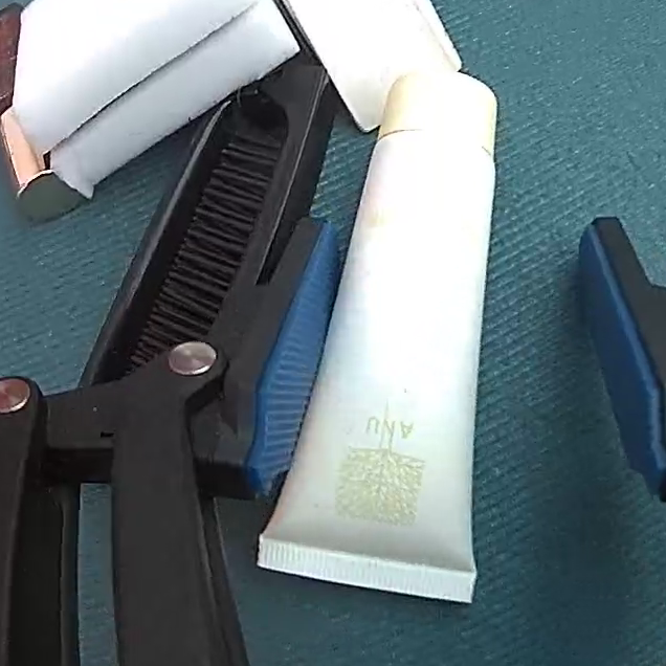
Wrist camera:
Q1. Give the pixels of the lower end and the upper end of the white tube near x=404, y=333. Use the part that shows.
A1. x=361, y=588 and x=449, y=72

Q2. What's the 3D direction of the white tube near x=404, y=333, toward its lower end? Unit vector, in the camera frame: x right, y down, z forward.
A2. [-0.21, 0.94, -0.26]

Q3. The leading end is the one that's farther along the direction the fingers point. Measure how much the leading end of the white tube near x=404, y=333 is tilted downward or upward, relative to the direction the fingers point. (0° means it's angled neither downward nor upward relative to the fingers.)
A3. upward by 34°

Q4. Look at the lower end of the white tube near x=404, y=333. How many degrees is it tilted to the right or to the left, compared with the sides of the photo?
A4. to the left by 10°

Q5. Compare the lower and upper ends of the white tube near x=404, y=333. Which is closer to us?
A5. the lower end

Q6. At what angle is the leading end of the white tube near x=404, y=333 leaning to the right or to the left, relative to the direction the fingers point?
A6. to the right by 9°

